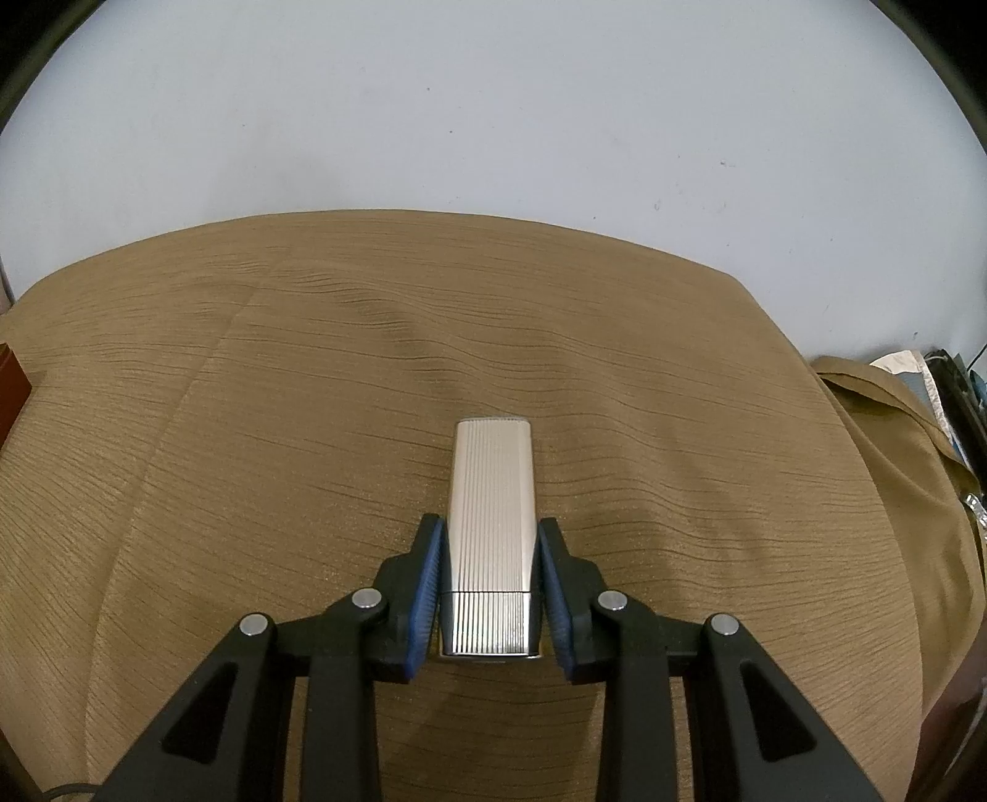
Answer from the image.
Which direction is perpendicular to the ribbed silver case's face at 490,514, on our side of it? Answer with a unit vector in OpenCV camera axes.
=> (-0.01, -0.71, -0.70)
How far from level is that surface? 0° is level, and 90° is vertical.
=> 8°
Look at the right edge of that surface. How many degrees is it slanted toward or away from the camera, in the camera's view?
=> toward the camera by 1°
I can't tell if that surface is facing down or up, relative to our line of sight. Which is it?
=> up
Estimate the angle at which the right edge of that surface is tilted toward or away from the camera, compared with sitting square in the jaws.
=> toward the camera by 1°
